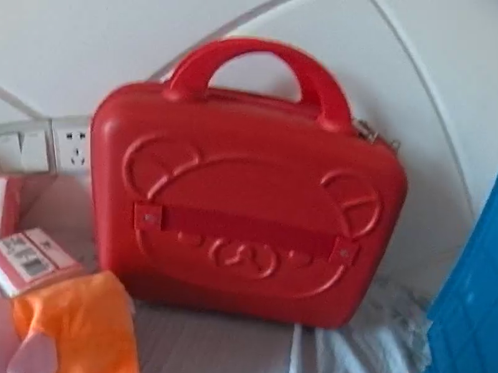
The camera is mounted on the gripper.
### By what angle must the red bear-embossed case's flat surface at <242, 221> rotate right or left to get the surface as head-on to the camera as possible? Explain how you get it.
Normal (right, down, forward): (0.08, 0.36, -0.93)
Result: Turn it left by 4 degrees

